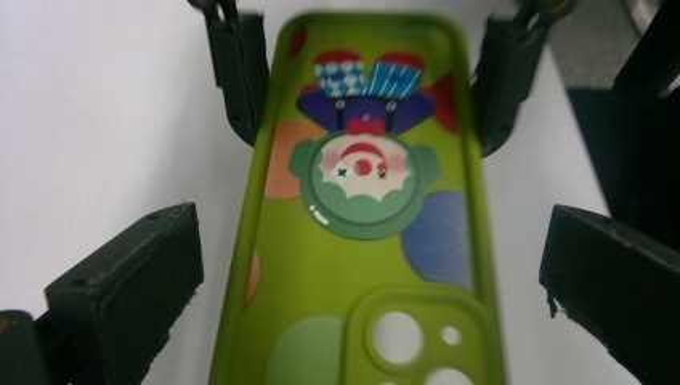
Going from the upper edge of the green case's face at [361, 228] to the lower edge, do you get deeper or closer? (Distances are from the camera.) closer
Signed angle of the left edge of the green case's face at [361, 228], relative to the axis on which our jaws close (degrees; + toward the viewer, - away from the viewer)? -2
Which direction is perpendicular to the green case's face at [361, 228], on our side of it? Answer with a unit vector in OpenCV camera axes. x=-0.03, y=-0.41, z=-0.91
